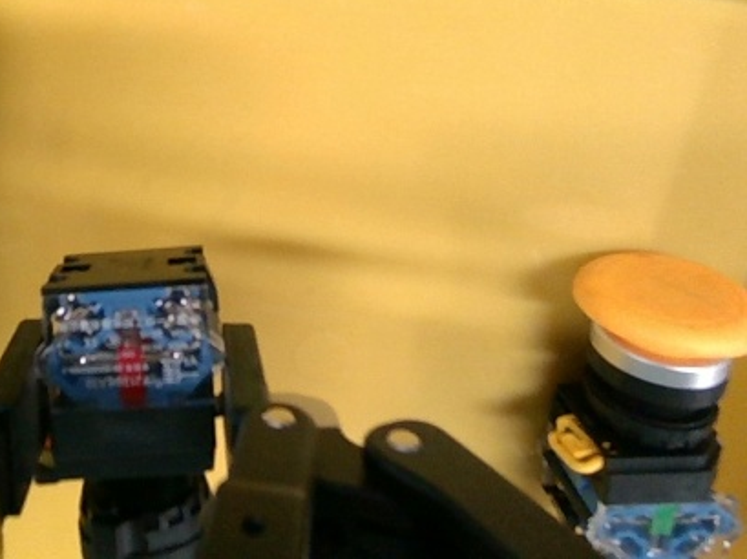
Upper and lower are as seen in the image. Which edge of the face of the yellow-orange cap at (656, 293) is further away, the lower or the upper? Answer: The upper edge
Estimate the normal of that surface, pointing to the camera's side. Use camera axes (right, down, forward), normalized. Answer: x=0.04, y=-0.80, z=-0.60
